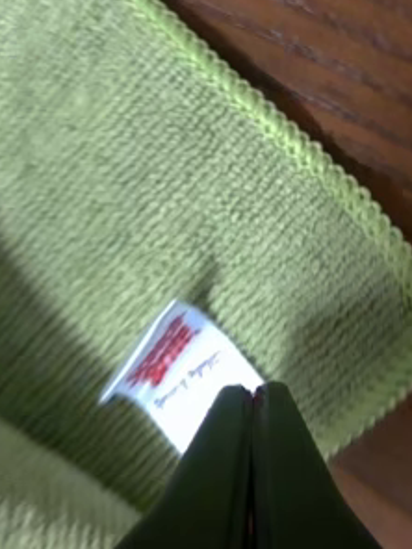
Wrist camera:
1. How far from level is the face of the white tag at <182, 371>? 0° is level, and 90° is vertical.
3 degrees
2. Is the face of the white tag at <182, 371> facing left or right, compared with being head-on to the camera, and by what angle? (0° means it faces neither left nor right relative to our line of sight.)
15 degrees left
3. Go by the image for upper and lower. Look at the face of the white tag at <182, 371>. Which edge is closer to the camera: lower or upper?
Upper
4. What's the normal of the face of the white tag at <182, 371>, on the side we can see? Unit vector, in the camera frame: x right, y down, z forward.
x=-0.22, y=0.12, z=-0.97
